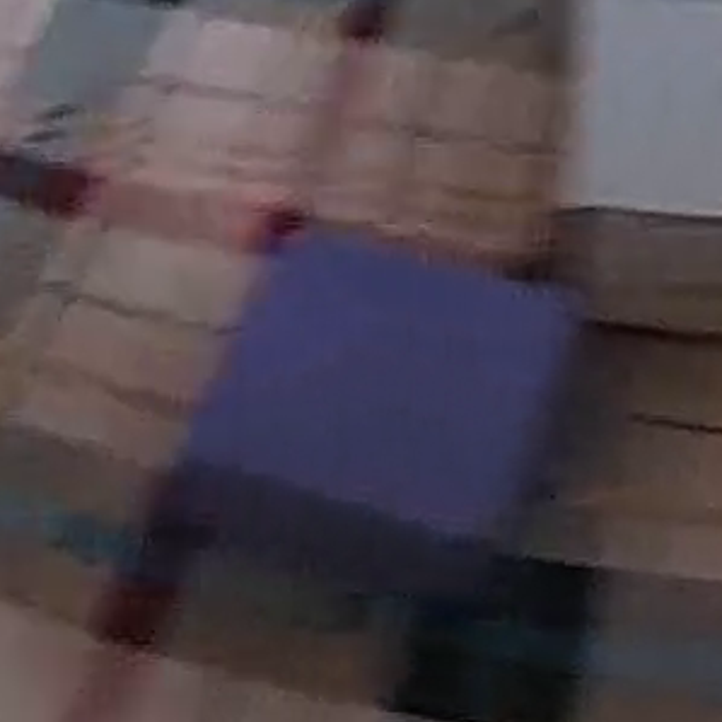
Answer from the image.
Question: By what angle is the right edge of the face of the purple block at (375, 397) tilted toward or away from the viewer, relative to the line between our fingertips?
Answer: 0 degrees

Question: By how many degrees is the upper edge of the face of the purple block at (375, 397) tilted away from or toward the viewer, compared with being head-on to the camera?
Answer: 32 degrees away from the viewer

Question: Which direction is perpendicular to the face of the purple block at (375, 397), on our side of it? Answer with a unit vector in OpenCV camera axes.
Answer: x=0.02, y=-0.55, z=-0.83

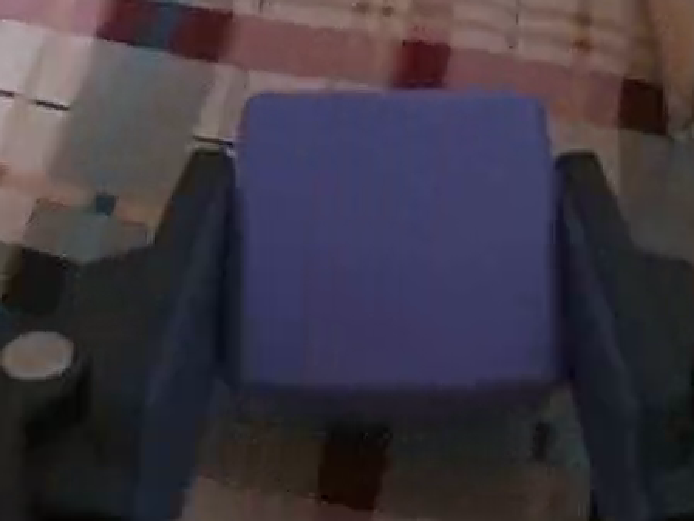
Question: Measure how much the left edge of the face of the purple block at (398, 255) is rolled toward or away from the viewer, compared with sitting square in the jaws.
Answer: 0 degrees

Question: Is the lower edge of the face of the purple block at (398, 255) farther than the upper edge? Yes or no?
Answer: No

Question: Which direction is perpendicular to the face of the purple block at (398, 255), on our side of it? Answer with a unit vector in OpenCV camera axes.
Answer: x=-0.03, y=-0.24, z=-0.97

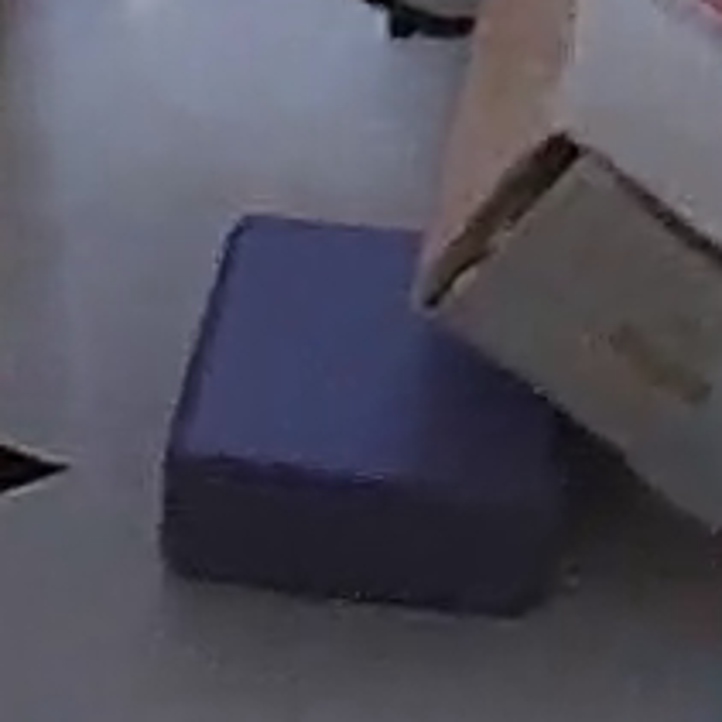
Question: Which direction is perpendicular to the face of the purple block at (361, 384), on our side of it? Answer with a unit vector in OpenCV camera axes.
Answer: x=0.10, y=-0.69, z=-0.71

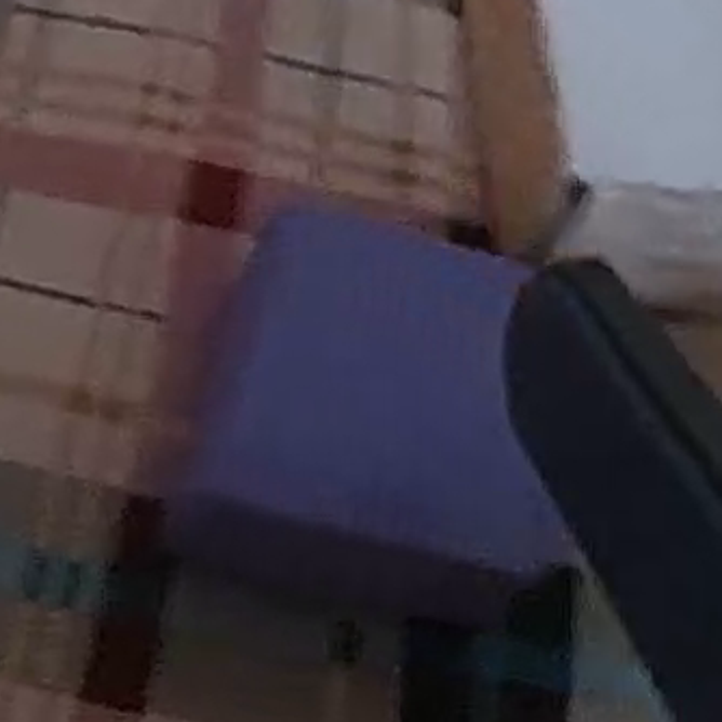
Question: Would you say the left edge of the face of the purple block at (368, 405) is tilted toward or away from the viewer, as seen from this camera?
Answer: Toward the viewer

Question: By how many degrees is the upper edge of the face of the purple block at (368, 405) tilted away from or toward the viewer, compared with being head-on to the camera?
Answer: 25 degrees away from the viewer

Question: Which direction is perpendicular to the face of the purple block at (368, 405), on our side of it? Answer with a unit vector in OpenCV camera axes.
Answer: x=0.29, y=-0.44, z=-0.85

